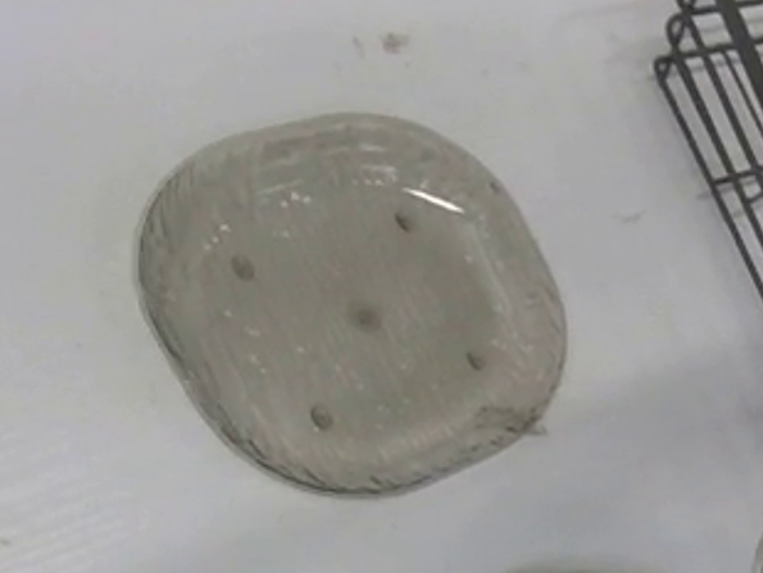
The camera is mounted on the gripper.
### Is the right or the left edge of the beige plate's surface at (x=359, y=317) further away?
the right edge

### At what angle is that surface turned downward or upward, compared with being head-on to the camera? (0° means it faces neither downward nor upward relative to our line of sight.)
18° upward

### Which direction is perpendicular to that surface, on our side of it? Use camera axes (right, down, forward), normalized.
[0.18, -0.33, -0.93]

